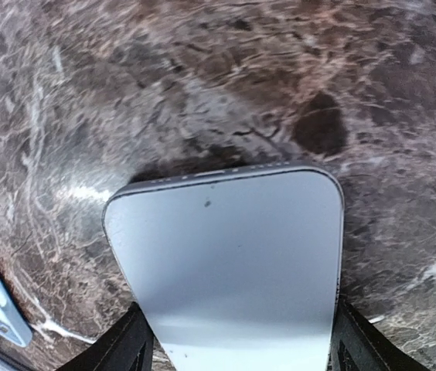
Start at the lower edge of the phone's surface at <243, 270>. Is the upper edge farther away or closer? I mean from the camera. closer
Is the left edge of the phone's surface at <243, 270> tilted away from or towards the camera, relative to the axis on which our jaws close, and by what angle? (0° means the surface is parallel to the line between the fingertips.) 1° away
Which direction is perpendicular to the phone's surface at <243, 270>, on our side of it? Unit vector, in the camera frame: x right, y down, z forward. [-0.10, 0.34, -0.94]
